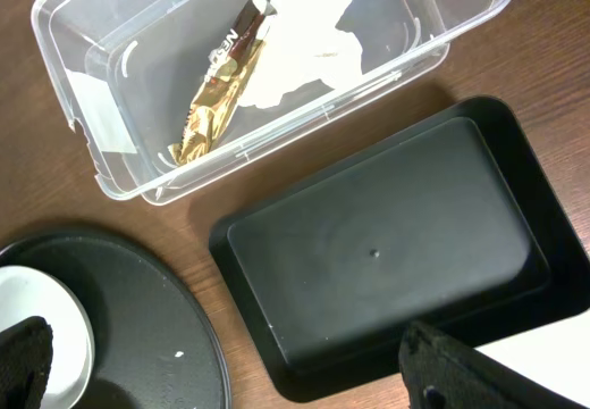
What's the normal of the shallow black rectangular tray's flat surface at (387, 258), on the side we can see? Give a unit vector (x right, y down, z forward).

(-0.07, 0.06, -1.00)

